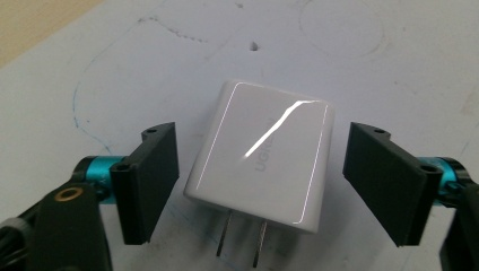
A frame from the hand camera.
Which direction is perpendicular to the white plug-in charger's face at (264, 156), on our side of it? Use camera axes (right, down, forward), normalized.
x=0.00, y=-0.37, z=-0.93

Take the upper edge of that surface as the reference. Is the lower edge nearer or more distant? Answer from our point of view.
nearer

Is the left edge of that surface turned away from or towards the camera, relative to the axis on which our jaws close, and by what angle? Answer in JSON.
{"direction": "none", "degrees": 0}

